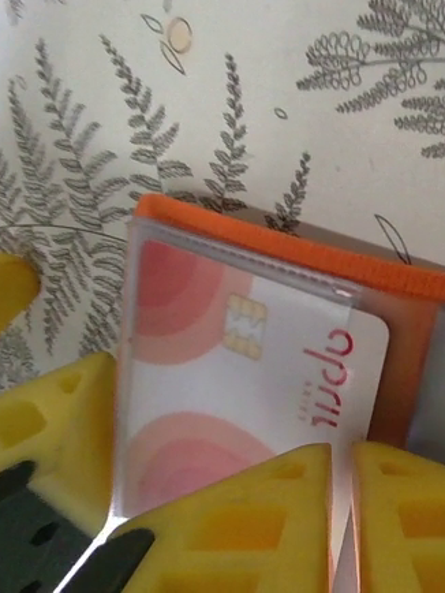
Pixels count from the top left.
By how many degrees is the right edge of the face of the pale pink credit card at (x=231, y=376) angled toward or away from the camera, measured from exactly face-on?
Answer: toward the camera by 40°
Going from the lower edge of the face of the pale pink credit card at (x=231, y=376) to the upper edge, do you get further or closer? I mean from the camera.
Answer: closer
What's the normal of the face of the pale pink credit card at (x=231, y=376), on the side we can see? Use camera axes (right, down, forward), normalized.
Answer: [-0.61, 0.25, -0.75]
